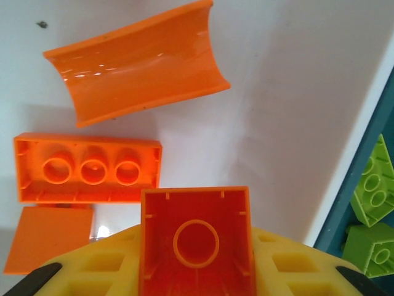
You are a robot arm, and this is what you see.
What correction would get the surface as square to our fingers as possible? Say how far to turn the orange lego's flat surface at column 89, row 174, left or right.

Turn it left by 16 degrees

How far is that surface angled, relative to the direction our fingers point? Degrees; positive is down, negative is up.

-4

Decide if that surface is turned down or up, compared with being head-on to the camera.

Down

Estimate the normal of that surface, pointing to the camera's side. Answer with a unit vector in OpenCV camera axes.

[0.27, 0.35, -0.90]

